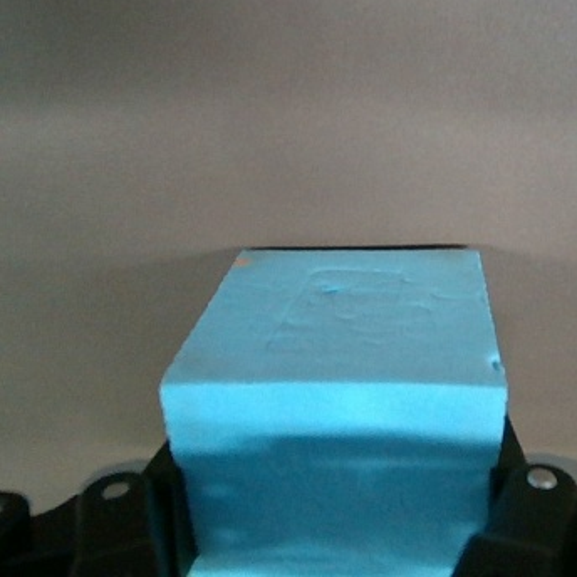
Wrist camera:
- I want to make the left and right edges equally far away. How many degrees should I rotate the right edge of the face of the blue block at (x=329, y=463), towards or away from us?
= Turn it 7 deg away from us.
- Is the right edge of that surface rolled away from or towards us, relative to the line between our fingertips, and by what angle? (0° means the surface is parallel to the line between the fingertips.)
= 2 deg towards.
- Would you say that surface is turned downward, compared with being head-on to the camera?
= Yes.
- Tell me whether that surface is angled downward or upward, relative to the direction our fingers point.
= Down.
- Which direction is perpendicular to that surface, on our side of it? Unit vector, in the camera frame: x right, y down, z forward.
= [-0.16, 0.46, -0.87]
